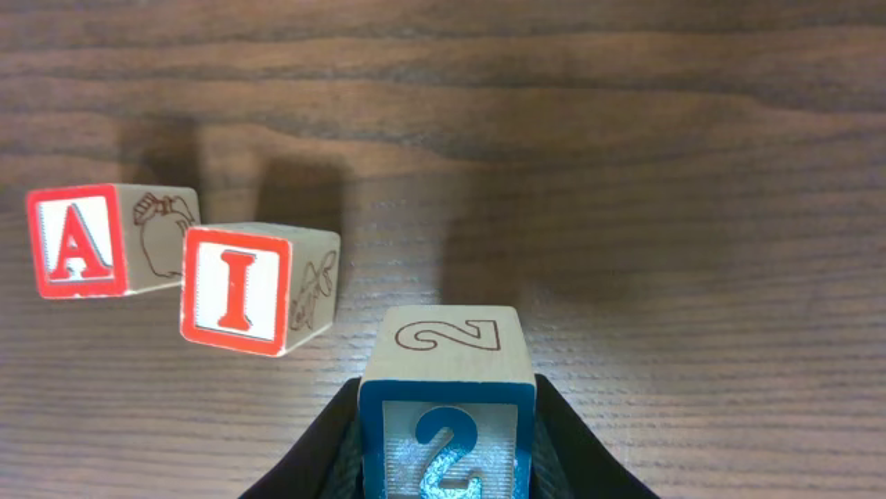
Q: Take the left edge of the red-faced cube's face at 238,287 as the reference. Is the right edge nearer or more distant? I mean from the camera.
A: Nearer
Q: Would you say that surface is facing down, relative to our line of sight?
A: Yes
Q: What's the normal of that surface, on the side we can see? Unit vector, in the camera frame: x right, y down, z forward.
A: x=-0.16, y=0.08, z=-0.98
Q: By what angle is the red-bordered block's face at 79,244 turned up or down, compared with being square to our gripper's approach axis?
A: Up by 20 deg
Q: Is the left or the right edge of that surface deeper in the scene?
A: The left edge
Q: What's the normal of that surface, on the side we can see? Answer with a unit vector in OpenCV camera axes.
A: x=-0.18, y=0.08, z=-0.98
